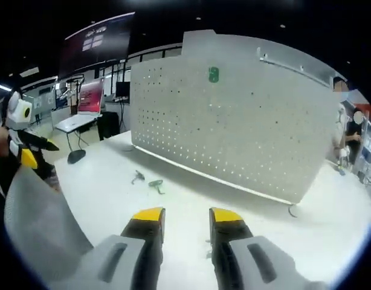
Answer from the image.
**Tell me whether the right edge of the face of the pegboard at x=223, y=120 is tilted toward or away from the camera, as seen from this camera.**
Toward.

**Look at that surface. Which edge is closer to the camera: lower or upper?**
Upper.

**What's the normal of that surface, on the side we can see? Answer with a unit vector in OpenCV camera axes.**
x=-0.49, y=0.33, z=-0.81

